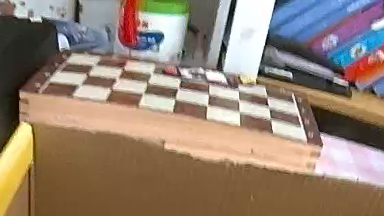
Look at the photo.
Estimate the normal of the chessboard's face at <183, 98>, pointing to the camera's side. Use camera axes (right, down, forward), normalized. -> x=0.18, y=-0.90, z=-0.41
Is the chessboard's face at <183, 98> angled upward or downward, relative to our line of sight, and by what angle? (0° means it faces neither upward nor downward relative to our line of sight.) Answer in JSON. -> {"direction": "up", "degrees": 66}
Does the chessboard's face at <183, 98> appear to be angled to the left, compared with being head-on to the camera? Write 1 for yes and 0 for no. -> 0
